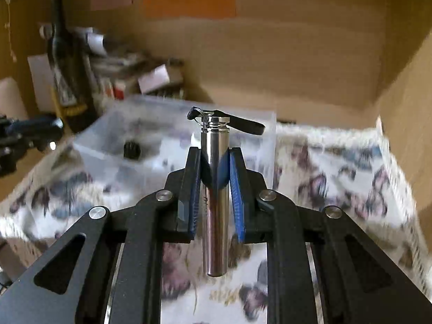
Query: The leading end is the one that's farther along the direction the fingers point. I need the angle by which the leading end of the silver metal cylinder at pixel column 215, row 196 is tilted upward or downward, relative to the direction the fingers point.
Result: Up by 61 degrees
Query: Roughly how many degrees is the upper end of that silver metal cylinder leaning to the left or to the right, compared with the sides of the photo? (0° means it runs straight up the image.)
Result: 0 degrees
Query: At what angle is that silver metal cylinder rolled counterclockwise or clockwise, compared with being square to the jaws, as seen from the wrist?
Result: 0 degrees
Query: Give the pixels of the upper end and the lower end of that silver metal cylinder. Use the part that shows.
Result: column 215, row 115 and column 215, row 276
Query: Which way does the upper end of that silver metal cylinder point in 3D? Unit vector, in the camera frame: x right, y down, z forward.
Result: x=0.00, y=-1.00, z=-0.04
